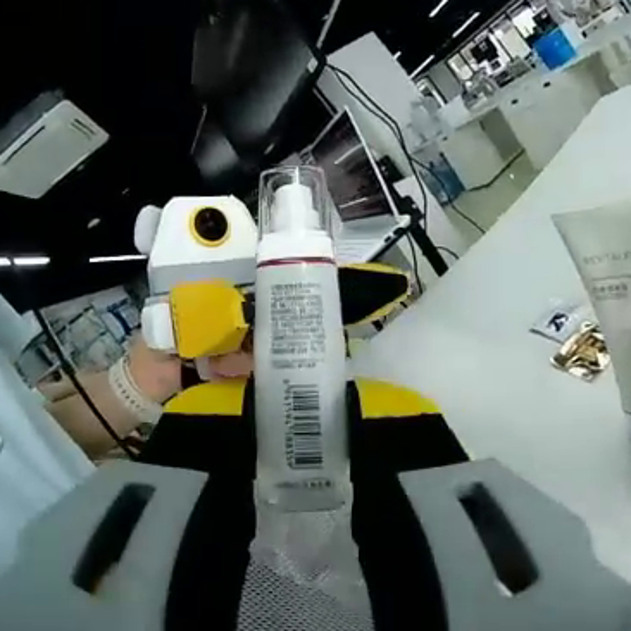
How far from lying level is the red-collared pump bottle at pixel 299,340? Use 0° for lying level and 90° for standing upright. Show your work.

Ends: lower 304,511; upper 295,166
Axis, upper to lower (right, down, forward): (0.04, 0.98, -0.20)
Up: (-0.59, -0.77, -0.26)
Result: 46°.

